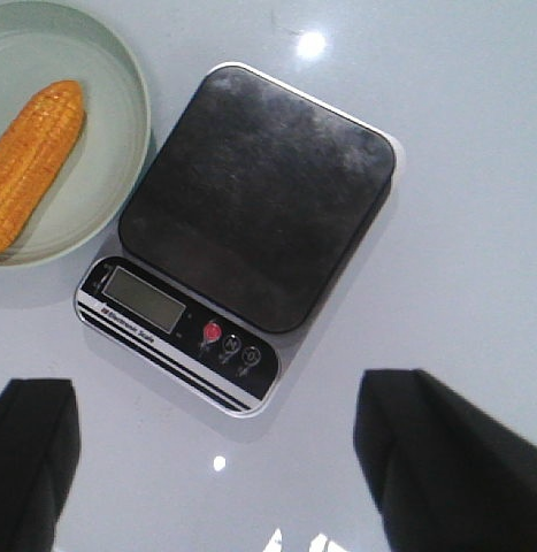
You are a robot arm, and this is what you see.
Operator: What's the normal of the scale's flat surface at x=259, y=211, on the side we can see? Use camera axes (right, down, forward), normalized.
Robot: (-0.03, -0.12, -0.99)
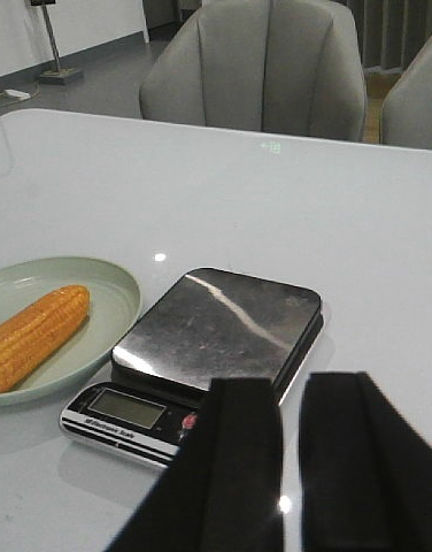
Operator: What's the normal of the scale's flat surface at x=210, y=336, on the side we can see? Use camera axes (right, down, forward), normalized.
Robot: (-0.10, -0.82, -0.56)
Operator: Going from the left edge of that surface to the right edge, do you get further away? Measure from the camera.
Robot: no
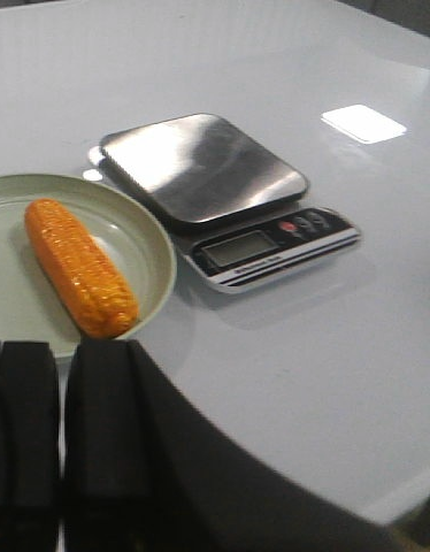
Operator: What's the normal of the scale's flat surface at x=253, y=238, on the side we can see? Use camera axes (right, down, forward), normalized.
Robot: (0.26, -0.66, -0.71)
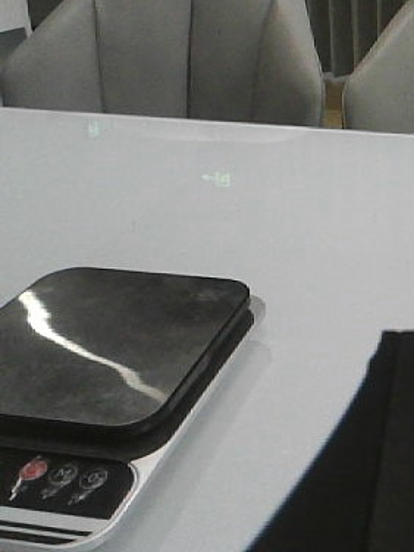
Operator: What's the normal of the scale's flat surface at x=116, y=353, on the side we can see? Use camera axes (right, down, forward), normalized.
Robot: (-0.11, -0.88, -0.47)
